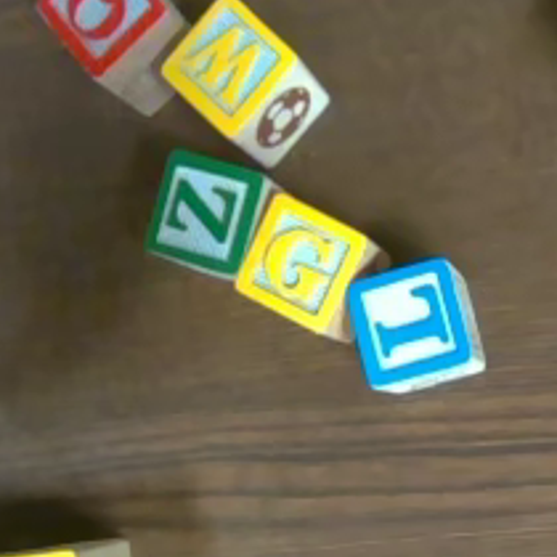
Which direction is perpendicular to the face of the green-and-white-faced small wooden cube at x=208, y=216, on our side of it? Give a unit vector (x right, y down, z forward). [-0.37, -0.16, -0.92]
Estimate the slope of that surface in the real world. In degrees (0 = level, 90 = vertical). 1°
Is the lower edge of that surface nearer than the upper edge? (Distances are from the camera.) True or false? True
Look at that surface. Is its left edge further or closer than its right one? Further
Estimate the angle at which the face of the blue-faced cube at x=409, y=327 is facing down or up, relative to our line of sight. 7° up
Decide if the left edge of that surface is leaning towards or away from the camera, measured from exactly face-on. Away from the camera
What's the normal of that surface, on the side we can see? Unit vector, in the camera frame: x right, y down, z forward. [-0.36, -0.16, -0.92]
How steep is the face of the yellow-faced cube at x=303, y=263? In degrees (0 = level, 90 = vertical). 0°
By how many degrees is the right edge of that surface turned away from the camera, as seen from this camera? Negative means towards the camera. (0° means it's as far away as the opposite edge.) -19
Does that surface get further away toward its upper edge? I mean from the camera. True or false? True
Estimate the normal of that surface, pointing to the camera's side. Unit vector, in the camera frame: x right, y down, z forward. [-0.35, -0.17, -0.92]
